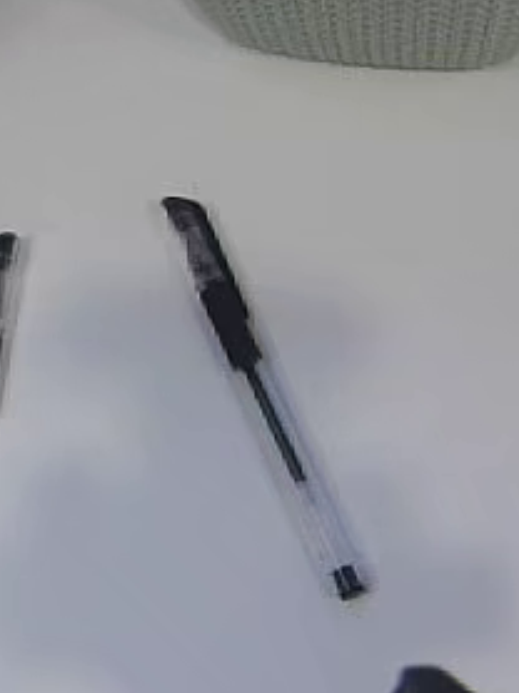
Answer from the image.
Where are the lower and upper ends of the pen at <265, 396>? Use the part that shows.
<353, 599> and <177, 194>
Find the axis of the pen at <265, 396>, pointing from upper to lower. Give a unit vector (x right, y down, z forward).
x=0.38, y=0.87, z=-0.32
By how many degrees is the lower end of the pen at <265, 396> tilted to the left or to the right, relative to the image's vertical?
Right by 24 degrees
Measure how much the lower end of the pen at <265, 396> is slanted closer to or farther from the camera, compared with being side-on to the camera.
Closer by 17 degrees
